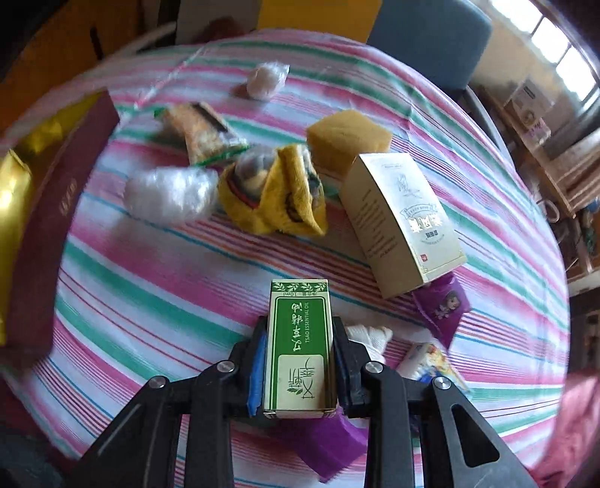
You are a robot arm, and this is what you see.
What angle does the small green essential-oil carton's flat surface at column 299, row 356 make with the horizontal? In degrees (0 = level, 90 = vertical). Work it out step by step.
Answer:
Normal (right, down, forward): [-0.04, -0.73, -0.69]
Up: [0.18, -0.35, -0.92]
Result: 29°
